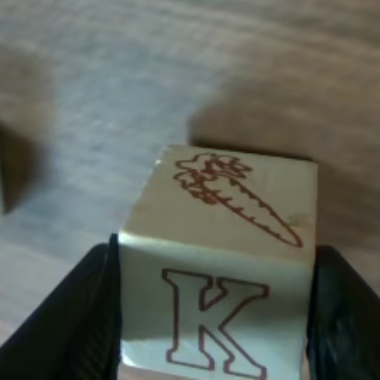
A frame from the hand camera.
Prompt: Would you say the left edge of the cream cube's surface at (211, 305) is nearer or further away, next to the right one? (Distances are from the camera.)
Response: further away

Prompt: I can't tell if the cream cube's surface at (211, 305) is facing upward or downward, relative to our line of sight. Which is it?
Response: down

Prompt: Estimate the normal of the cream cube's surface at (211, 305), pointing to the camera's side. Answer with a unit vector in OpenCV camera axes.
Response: (-0.21, 0.54, -0.82)

